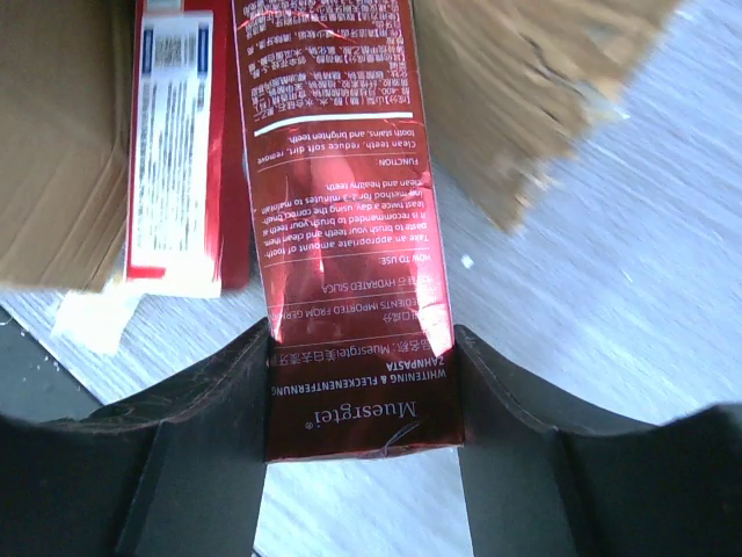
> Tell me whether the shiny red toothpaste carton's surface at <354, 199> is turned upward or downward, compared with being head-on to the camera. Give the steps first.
Normal (right, down, forward): x=0.12, y=-0.14, z=-0.98
Result: upward
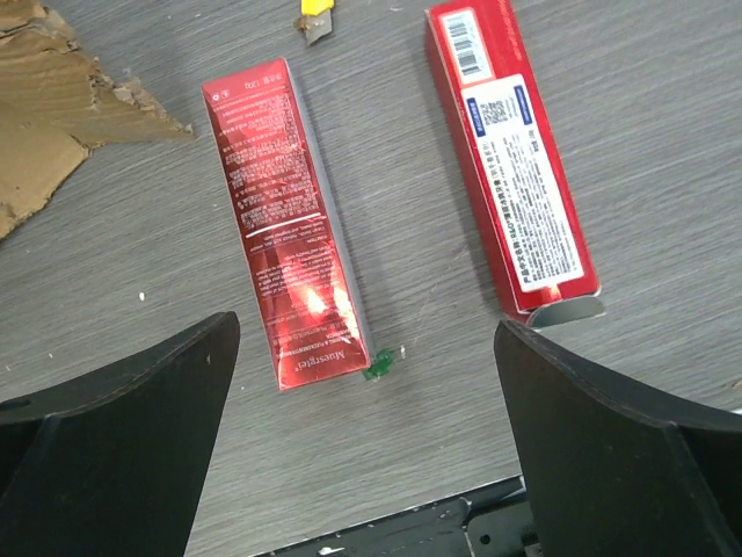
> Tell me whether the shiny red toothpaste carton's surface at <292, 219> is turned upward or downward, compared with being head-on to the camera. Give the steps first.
Normal (right, down, forward): x=-0.09, y=-0.07, z=-0.99
Result: upward
